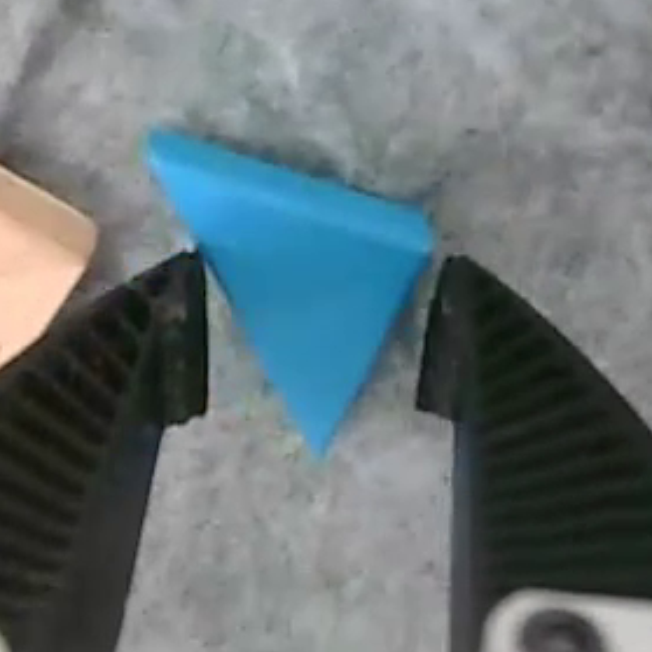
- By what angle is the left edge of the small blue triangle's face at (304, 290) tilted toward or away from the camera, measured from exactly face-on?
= Away from the camera by 1 degree.
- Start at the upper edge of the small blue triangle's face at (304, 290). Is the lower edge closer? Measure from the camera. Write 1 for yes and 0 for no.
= 0
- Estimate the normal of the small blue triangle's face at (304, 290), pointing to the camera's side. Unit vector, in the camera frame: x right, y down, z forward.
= (0.01, 0.58, -0.82)
